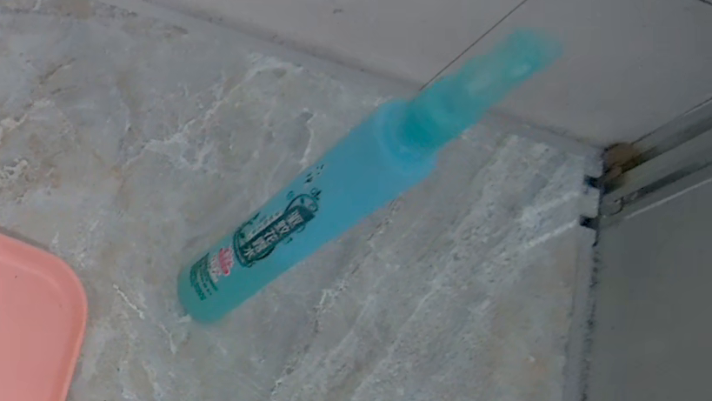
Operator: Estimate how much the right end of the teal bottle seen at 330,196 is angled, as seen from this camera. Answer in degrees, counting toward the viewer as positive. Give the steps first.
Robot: Ends: right 545,32; left 184,308
Axis, left to right (right, down, forward): [0.65, -0.50, -0.57]
Result: 37
